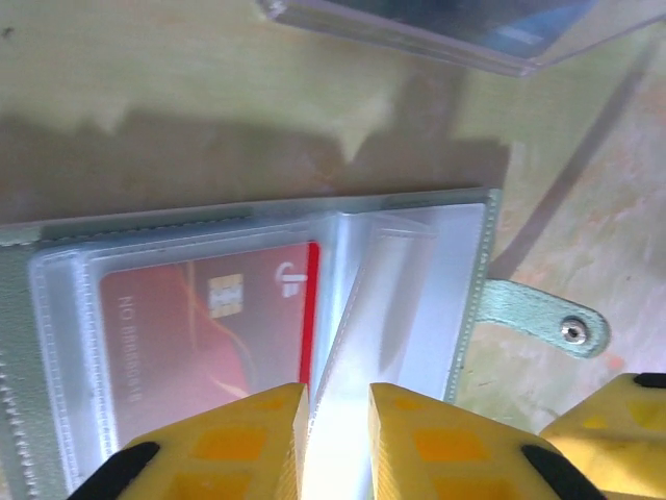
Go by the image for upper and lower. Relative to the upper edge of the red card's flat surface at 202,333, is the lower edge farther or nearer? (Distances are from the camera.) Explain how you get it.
Normal (right, down, forward): (0.56, 0.32, -0.76)
Result: farther
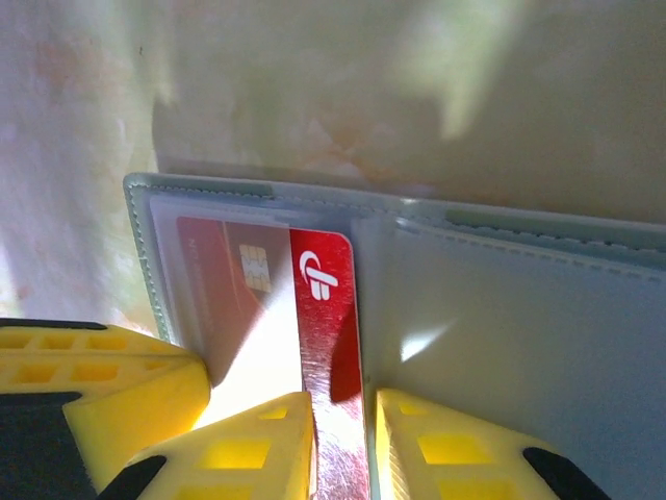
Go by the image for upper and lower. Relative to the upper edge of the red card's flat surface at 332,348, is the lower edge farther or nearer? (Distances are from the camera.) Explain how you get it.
Normal (right, down, forward): (-0.52, 0.32, -0.79)
Result: farther
